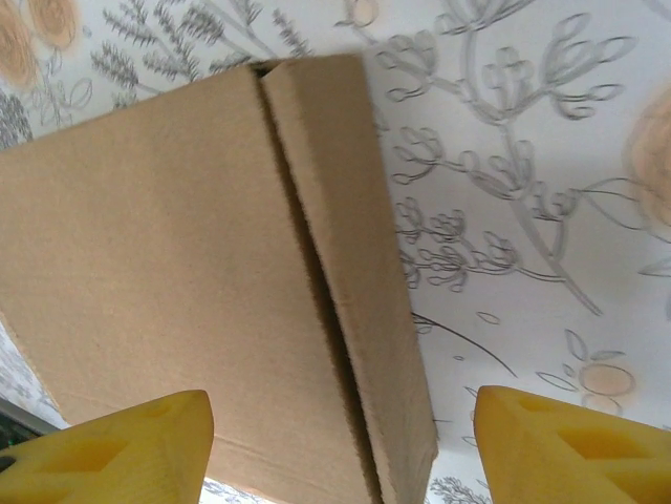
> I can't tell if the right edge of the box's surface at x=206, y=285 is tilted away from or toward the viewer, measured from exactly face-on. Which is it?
Toward the viewer
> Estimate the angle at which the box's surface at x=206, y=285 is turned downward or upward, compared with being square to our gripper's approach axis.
Downward by 1°
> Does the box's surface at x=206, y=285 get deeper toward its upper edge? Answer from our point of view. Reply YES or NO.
NO
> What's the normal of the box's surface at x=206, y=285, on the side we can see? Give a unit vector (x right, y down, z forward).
[-0.46, 0.40, -0.79]
